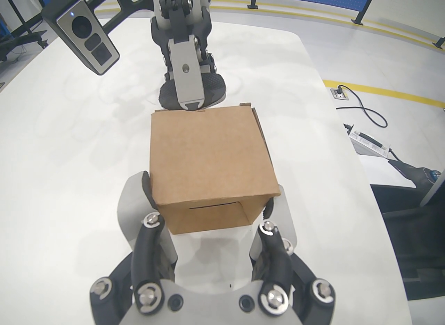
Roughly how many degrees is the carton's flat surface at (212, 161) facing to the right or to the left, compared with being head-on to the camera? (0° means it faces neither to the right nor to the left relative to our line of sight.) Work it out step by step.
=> Normal (right, down, forward): (0.07, -0.54, -0.84)
Result: 1 degree to the right
